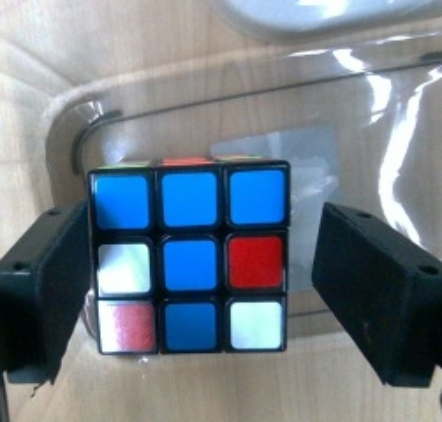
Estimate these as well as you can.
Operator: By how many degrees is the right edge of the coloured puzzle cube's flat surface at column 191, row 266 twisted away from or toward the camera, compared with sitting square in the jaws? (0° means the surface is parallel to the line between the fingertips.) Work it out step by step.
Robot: Normal (right, down, forward): (0.07, 0.14, -0.99)
Line between the fingertips: (0.99, 0.01, 0.15)
Result: toward by 4°
